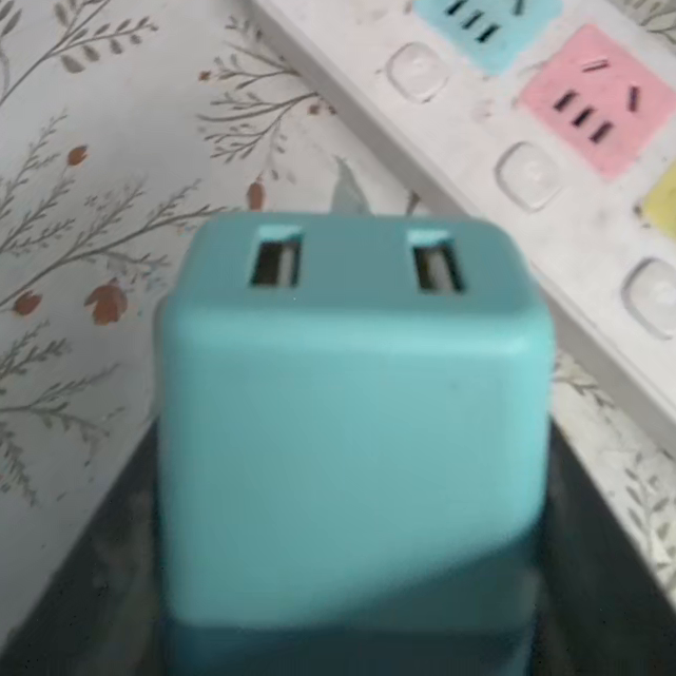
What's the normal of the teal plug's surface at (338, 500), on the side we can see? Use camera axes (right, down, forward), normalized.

x=0.01, y=0.45, z=-0.89

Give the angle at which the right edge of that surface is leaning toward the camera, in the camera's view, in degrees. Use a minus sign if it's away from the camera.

-1

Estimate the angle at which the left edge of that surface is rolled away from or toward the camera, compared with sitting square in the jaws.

Toward by 1 degree

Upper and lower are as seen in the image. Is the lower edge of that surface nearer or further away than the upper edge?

Further away

